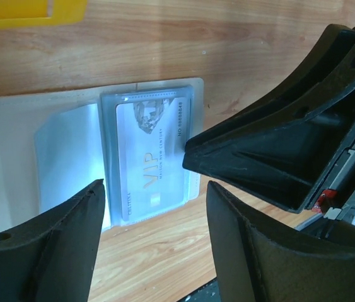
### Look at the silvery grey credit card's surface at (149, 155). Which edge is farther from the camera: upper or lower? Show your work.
Normal (right, down, forward): [0.58, 0.31, -0.75]
Result: the lower edge

